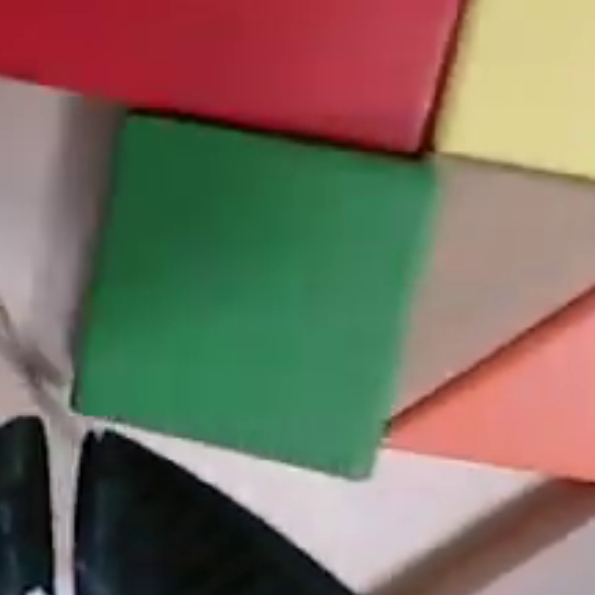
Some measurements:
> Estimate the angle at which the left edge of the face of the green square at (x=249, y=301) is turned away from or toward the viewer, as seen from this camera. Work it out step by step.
Normal (right, down, forward): [0.06, 0.24, -0.97]
Result: Toward by 1°
